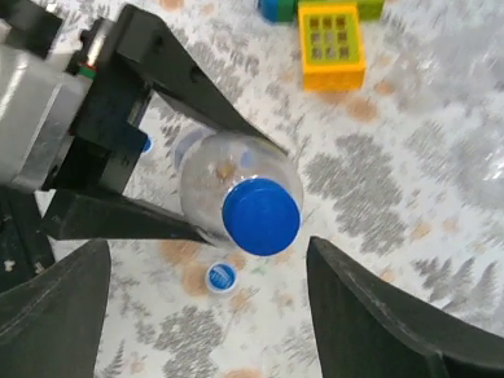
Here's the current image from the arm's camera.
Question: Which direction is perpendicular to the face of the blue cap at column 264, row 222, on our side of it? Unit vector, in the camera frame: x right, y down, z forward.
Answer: (0.15, 0.18, -0.97)

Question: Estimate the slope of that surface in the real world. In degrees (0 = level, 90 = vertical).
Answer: 39 deg

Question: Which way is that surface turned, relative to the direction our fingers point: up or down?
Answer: Up

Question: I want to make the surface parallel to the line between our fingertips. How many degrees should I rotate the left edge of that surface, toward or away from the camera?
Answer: Turn it 5 deg away from the camera

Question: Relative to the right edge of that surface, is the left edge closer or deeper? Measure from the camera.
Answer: Closer

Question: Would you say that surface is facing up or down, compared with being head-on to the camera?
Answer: Down

